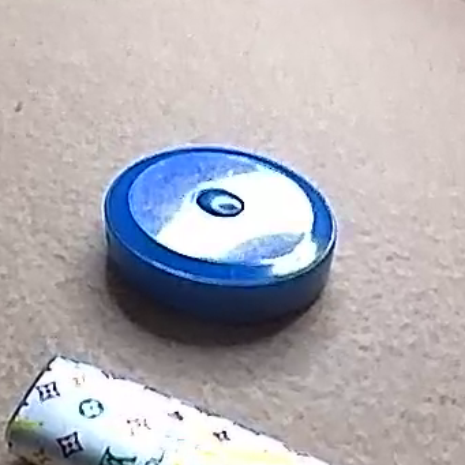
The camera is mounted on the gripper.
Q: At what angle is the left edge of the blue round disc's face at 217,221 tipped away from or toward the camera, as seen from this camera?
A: toward by 3 degrees
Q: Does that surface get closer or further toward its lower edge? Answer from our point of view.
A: closer
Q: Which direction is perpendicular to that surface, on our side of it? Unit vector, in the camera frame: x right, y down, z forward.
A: (0.05, -0.74, -0.67)
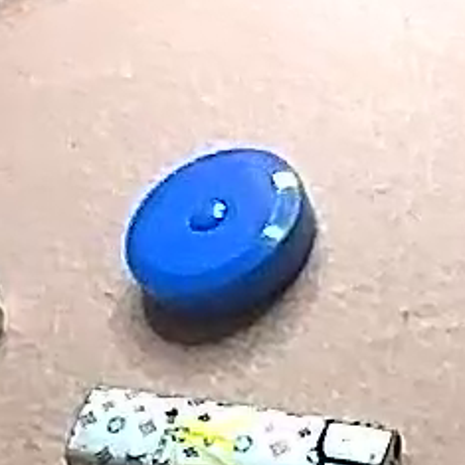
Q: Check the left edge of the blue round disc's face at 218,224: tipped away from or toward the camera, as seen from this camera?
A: away
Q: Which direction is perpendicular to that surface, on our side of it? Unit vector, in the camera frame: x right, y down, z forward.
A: (-0.39, -0.61, -0.69)
